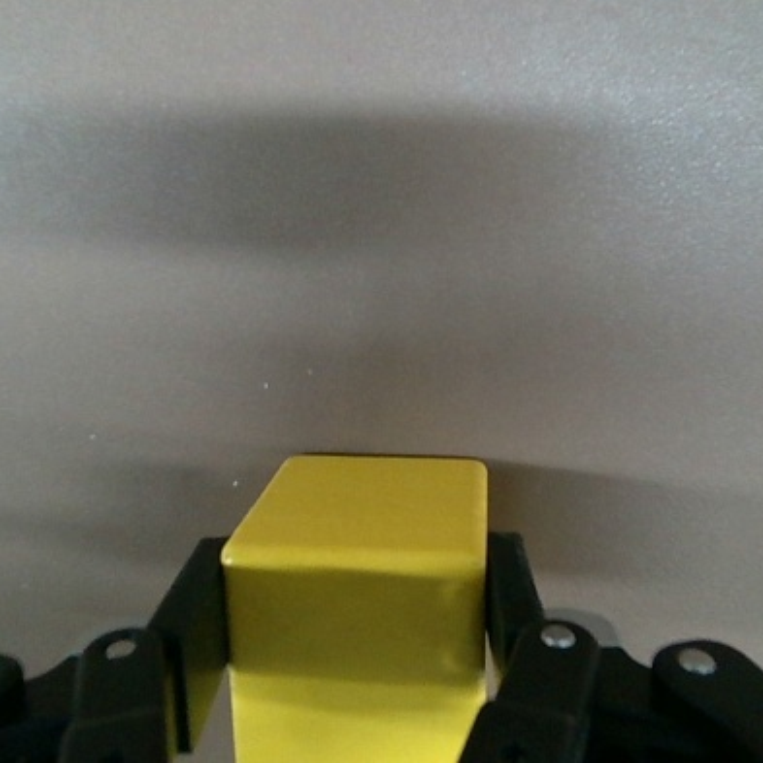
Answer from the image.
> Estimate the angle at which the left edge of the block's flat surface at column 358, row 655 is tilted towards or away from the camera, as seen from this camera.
away from the camera by 12°
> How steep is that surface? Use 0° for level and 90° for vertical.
1°
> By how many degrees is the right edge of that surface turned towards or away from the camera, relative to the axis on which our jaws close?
towards the camera by 7°
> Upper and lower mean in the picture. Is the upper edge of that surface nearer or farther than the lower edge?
nearer
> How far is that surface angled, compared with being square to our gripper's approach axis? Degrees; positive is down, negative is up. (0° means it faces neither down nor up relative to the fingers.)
4
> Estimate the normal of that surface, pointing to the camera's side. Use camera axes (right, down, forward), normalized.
x=-0.15, y=0.29, z=-0.95
